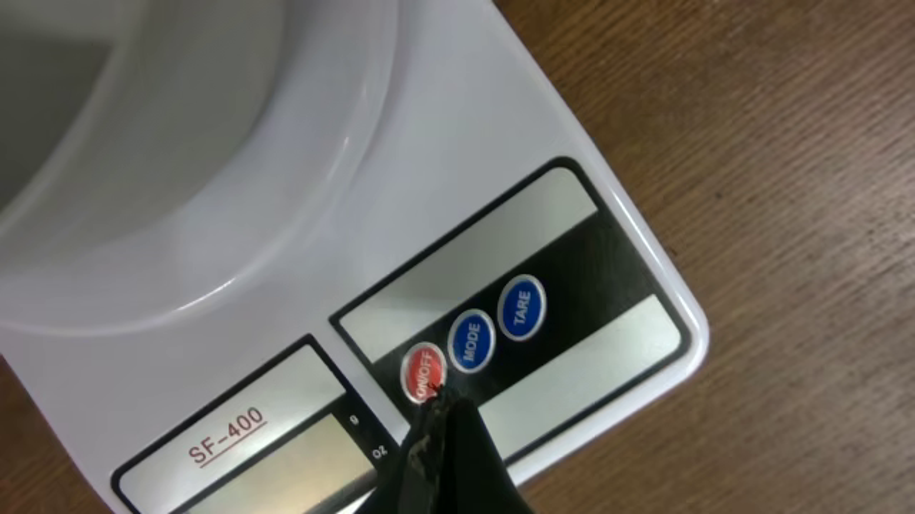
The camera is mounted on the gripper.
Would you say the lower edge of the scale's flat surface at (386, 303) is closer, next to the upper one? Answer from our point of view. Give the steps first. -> Normal (right, down, forward): x=-0.05, y=0.12, z=-0.99
Result: nope
